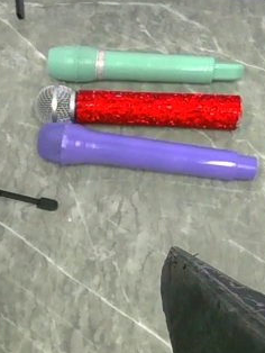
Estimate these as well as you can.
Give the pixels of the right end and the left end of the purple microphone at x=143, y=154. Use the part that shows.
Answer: x=256, y=168 and x=37, y=141
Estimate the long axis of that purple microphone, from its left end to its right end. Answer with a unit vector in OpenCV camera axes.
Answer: [0.99, 0.13, 0.03]
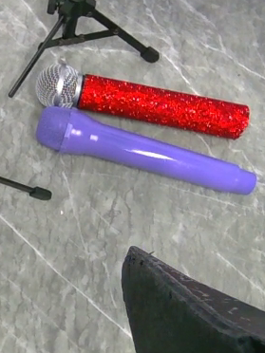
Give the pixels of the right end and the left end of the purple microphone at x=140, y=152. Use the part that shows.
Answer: x=254, y=186 and x=38, y=122
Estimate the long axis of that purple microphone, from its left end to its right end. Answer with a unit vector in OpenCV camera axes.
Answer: [0.93, 0.29, 0.24]
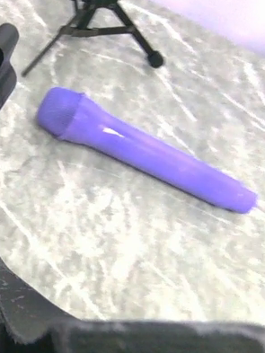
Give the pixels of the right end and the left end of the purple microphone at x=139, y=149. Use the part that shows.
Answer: x=253, y=206 and x=42, y=101
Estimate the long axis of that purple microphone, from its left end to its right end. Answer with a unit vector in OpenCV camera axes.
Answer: [0.80, 0.43, 0.42]
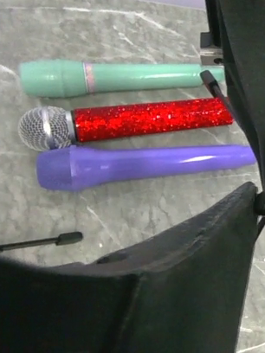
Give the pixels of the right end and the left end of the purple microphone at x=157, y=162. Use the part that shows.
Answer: x=255, y=155 and x=36, y=172
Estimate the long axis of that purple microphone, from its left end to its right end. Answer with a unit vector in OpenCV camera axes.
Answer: [0.99, -0.09, 0.09]
